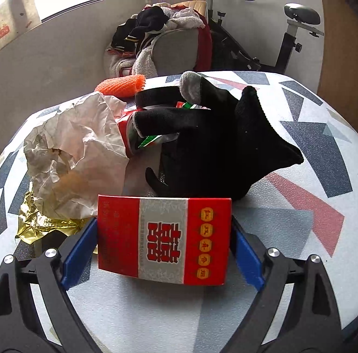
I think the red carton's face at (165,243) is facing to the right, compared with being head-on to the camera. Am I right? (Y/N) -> N
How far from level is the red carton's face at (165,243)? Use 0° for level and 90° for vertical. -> 29 degrees
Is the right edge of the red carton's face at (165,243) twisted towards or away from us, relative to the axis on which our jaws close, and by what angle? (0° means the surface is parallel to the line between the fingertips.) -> 13 degrees towards us
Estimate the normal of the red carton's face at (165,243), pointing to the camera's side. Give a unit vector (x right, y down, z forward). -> (-0.13, -0.16, -0.98)
